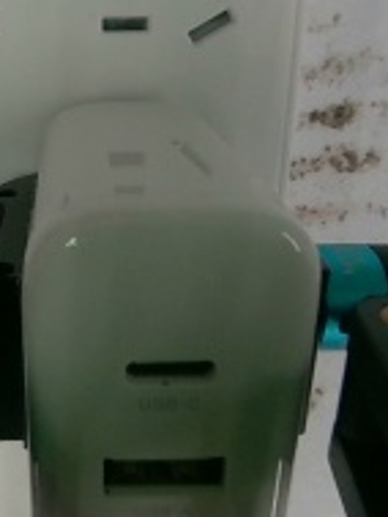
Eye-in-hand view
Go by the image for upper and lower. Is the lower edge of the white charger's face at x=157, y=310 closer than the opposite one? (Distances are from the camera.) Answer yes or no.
No.
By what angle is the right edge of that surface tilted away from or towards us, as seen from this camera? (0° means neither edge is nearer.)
11 degrees away from us.
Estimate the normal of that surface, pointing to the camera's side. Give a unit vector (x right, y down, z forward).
(0.22, 0.41, -0.88)
